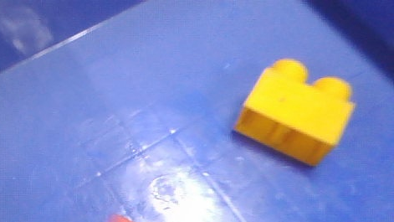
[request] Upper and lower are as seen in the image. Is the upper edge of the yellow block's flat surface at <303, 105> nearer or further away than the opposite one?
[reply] Further away.
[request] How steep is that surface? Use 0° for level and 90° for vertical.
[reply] 3 degrees.
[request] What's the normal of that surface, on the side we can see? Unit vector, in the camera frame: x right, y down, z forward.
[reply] (0.08, -0.54, -0.84)
